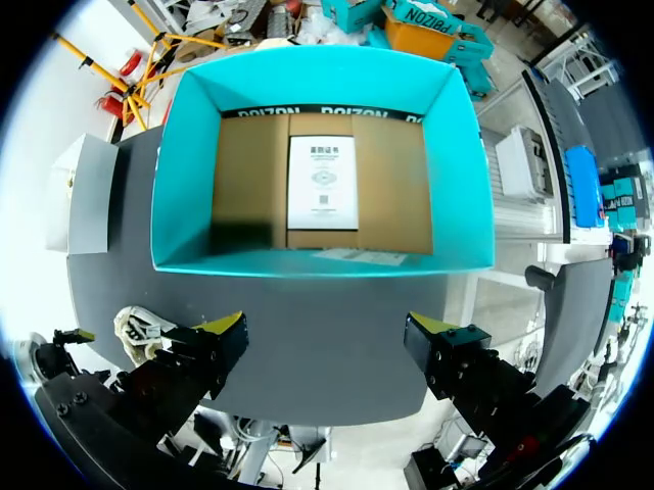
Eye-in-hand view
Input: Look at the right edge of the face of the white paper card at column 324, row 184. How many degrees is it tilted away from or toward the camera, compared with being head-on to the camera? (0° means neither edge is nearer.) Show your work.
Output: Normal (right, down, forward): (0.00, 0.03, -1.00)
Result: 0 deg
